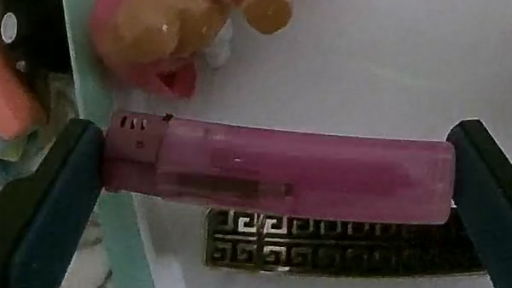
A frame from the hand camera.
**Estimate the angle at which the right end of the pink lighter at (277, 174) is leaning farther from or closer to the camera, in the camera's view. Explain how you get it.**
Ends: right (453, 186); left (103, 148)
Axis, left to right (right, down, forward): [0.99, 0.11, -0.10]
Result: closer to the camera by 3°

